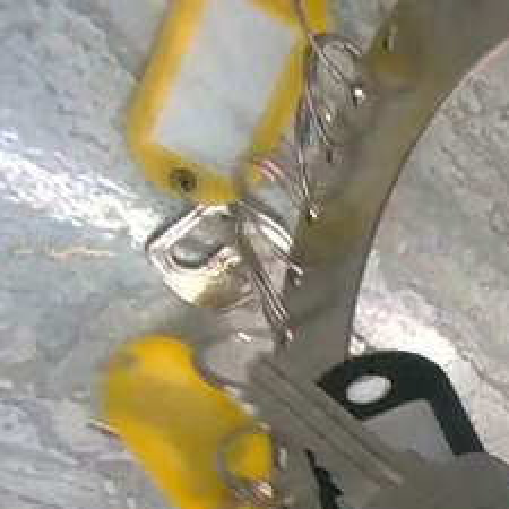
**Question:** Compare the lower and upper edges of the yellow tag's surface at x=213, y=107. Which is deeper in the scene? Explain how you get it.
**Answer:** Normal (right, down, forward): x=0.12, y=0.45, z=-0.88
Result: Lower.

